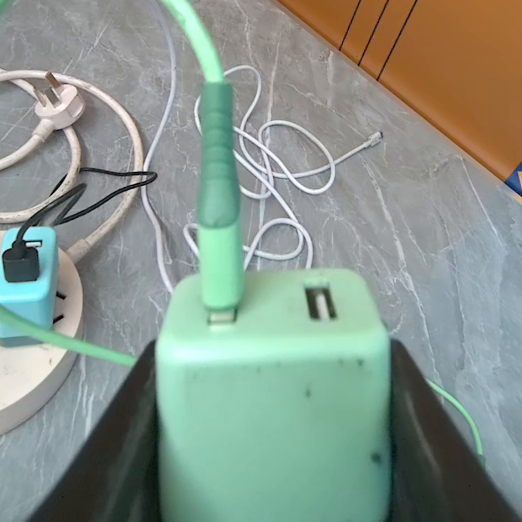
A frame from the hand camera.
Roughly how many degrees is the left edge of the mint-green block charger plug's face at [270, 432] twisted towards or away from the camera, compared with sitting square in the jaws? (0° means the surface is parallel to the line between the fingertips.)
Towards by 2°
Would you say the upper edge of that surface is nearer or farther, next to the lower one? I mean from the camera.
Nearer
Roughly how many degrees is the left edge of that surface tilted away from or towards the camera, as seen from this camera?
Towards by 3°
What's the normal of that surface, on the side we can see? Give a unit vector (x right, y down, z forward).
[0.02, 0.42, -0.91]
